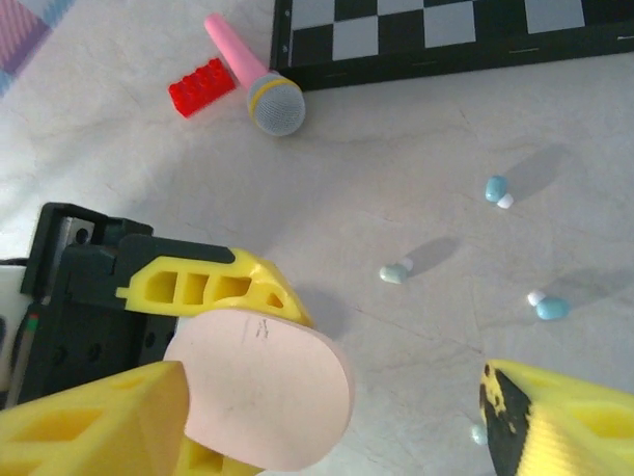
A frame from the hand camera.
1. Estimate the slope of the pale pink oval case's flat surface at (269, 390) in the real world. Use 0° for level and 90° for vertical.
3 degrees
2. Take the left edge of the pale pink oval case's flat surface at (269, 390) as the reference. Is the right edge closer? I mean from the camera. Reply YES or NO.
YES
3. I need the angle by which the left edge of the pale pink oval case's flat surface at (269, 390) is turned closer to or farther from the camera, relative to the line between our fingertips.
farther from the camera by 14 degrees
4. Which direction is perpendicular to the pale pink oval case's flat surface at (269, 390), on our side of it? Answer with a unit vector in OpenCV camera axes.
(-0.27, -0.18, -0.95)
